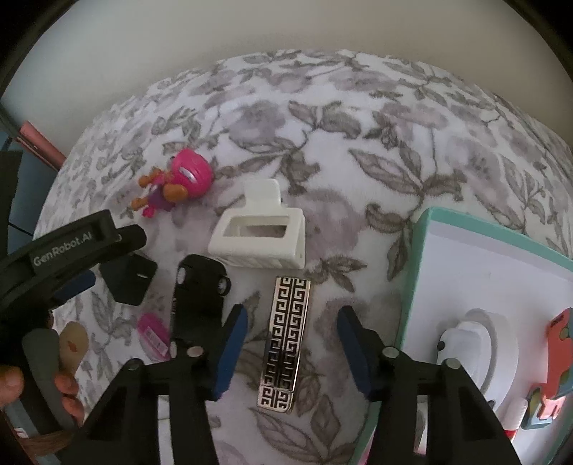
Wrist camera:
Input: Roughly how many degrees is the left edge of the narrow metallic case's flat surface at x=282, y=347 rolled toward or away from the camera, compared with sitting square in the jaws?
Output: 10 degrees away.
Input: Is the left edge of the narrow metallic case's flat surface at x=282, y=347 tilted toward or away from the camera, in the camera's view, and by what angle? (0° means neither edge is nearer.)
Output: 12 degrees away.
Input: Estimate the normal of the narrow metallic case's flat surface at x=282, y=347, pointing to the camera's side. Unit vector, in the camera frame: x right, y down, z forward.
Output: (-0.19, -0.37, -0.91)
